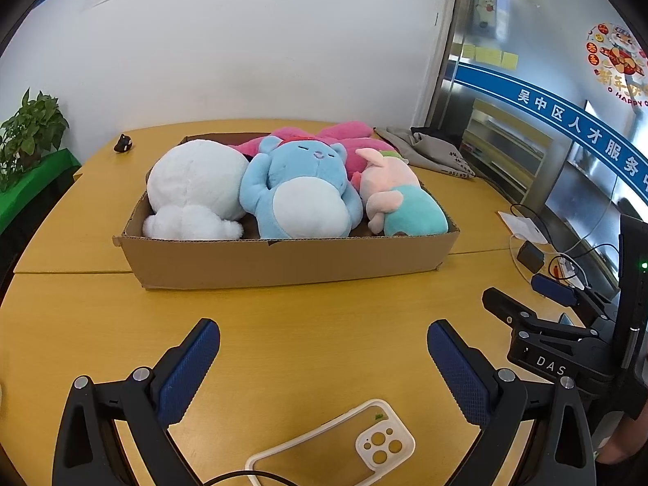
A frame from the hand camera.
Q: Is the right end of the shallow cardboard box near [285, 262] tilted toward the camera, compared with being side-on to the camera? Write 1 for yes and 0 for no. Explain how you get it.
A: Ends: right [460, 252]; left [113, 267]
Axis, left to right (right, down, forward): (0.96, -0.03, 0.29)
Result: 0
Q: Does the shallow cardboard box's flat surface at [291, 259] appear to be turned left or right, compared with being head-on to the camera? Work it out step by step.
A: Normal (right, down, forward): (0.22, 0.72, -0.65)
Result: Right
